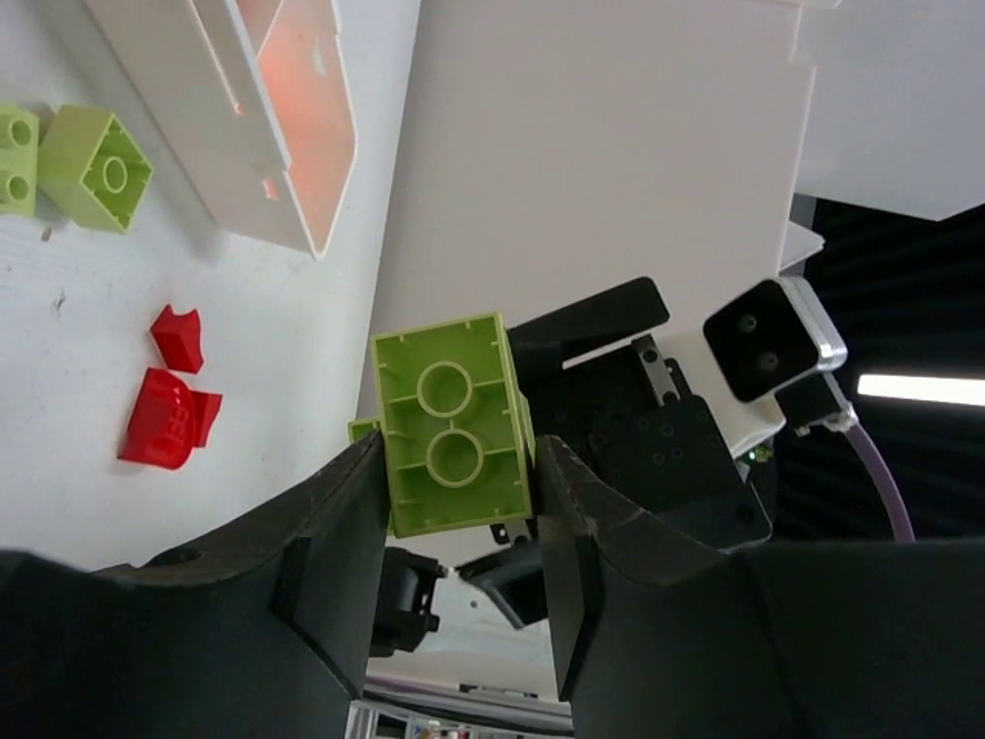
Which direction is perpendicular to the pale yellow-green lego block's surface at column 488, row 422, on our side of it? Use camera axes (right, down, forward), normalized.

x=-0.11, y=-0.23, z=-0.97

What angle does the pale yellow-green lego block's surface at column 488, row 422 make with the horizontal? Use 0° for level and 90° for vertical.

82°.

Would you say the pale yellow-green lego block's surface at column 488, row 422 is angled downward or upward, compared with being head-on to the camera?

Upward.

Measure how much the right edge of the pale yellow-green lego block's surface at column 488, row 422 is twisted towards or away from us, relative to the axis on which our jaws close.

6° towards us.

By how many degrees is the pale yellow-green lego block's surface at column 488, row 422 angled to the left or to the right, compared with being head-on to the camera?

7° to the left.

